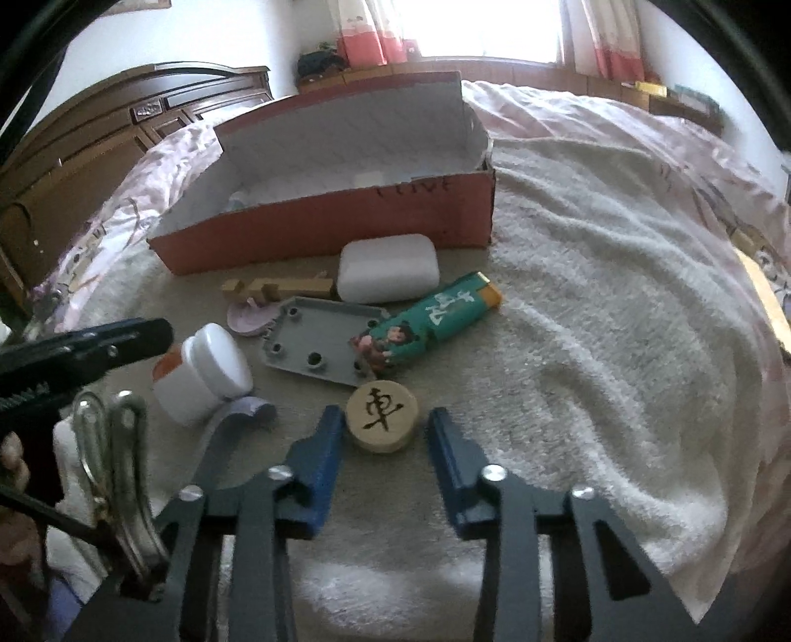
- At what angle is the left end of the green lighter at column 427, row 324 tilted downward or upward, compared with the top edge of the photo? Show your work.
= Ends: left column 359, row 365; right column 495, row 283
Result: 31° downward
